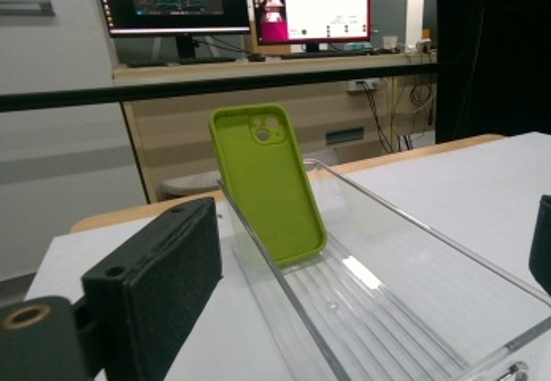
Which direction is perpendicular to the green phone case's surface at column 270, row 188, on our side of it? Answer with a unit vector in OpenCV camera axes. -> x=0.16, y=-0.31, z=-0.94
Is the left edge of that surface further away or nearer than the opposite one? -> nearer
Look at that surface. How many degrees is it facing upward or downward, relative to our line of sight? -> up by 19 degrees
